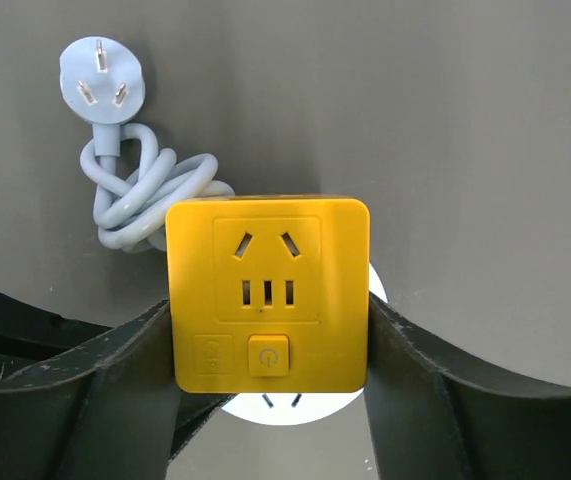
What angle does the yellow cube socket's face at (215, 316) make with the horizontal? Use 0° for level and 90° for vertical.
4 degrees
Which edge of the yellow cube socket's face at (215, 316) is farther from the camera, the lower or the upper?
lower
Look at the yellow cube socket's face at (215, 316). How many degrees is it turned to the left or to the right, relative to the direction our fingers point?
3 degrees left
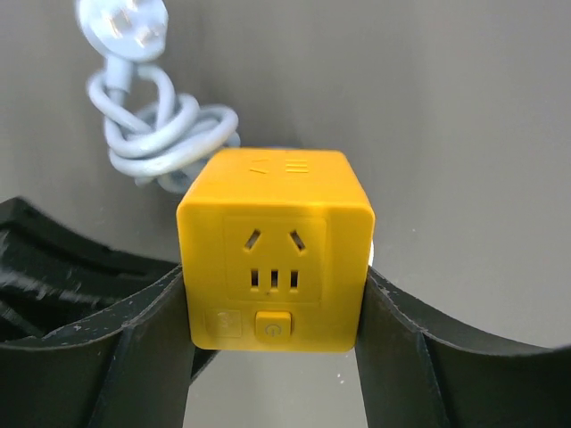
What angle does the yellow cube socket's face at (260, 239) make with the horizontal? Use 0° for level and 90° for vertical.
14 degrees
